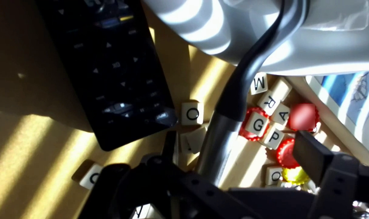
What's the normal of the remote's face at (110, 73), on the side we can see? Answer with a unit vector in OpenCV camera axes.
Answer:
[0.32, 0.16, -0.93]
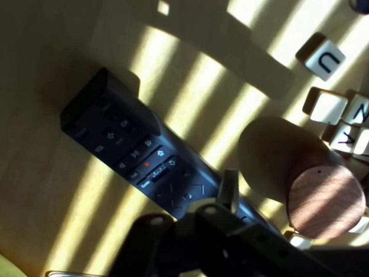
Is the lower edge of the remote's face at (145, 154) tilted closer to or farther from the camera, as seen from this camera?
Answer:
farther
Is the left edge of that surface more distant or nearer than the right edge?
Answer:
more distant
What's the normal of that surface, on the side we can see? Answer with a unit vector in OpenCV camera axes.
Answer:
[-0.18, 0.48, -0.86]
